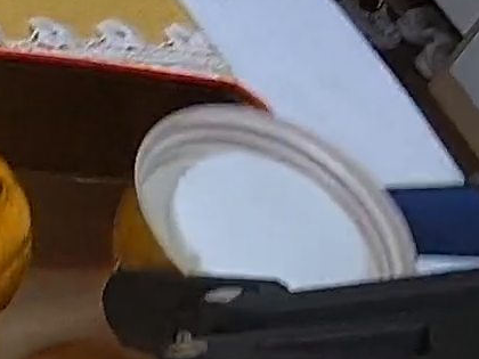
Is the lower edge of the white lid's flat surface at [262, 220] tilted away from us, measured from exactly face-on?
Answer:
no
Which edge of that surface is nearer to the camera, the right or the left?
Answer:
the left edge
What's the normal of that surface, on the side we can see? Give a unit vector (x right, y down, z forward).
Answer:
x=0.32, y=-0.69, z=-0.65
